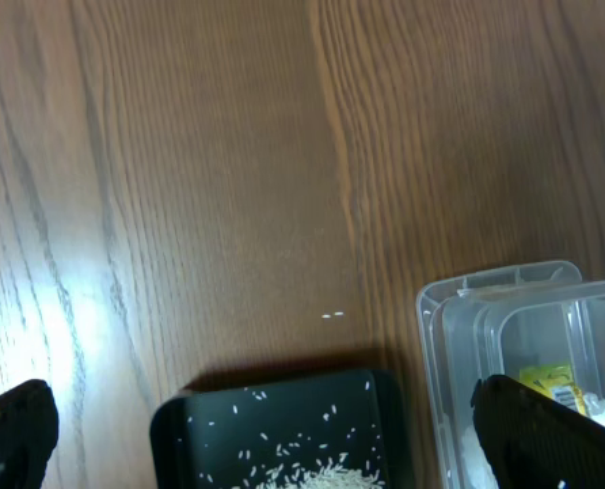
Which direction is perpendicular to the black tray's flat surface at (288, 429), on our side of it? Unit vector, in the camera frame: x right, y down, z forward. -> x=0.13, y=0.00, z=-0.99
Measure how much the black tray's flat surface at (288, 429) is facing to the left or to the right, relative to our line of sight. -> To the right by 6°.
